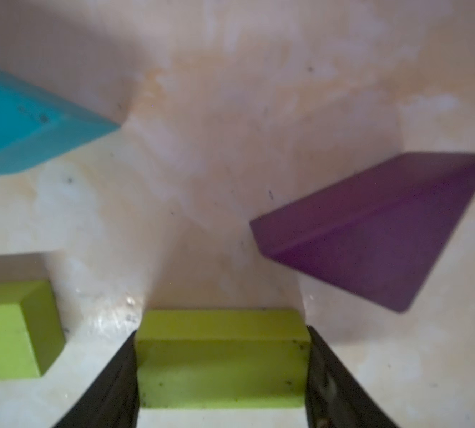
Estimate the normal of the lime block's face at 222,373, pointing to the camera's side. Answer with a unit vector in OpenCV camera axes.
[0.12, 0.19, -0.98]
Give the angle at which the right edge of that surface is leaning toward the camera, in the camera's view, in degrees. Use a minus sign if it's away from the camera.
-4
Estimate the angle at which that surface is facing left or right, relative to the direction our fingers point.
2° right
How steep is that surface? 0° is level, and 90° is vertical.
4°
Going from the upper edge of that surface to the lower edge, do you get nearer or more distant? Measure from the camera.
more distant
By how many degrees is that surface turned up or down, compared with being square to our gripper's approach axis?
16° up
